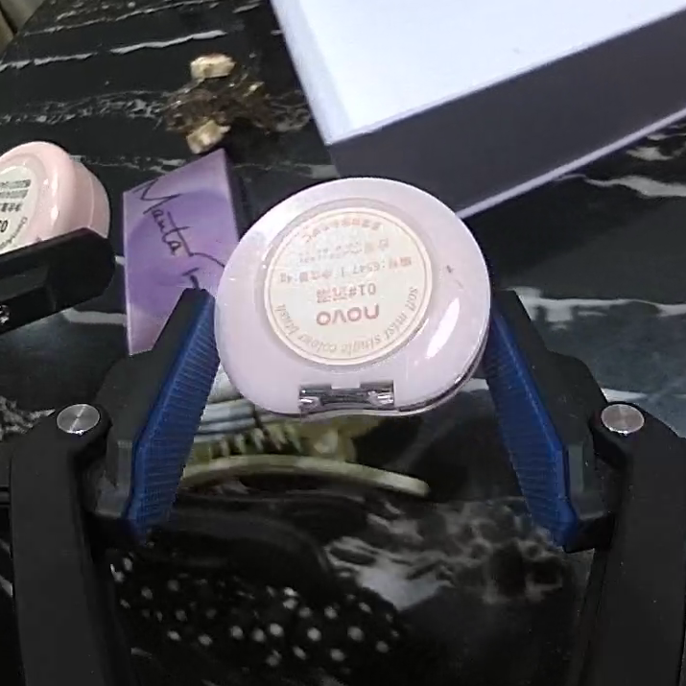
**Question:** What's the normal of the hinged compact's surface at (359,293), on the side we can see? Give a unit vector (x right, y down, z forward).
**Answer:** (-0.20, -0.30, -0.93)

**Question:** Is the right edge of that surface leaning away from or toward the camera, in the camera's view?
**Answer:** toward

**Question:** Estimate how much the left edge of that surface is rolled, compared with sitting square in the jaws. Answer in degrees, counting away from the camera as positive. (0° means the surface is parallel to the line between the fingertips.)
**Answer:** 11

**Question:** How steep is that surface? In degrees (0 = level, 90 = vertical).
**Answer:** 7°

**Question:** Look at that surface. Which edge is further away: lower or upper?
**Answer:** upper

